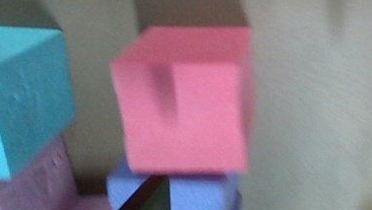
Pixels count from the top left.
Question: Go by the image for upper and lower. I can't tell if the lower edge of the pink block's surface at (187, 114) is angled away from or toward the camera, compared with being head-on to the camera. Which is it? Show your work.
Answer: Normal (right, down, forward): x=-0.21, y=0.44, z=-0.87
Result: away from the camera

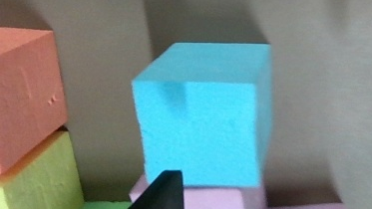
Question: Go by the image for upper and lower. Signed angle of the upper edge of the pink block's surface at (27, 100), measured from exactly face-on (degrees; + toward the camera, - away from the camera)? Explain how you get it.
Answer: Normal (right, down, forward): x=0.95, y=0.06, z=-0.30
Result: 7

